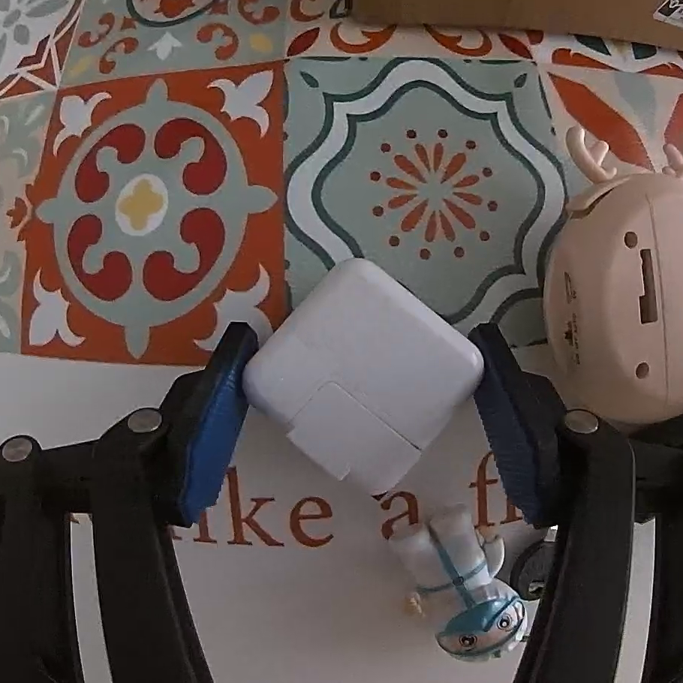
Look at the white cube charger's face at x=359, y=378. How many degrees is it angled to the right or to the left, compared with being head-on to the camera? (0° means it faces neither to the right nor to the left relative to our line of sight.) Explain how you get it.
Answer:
Normal (right, down, forward): (-0.04, -0.05, -1.00)
Result: 0°
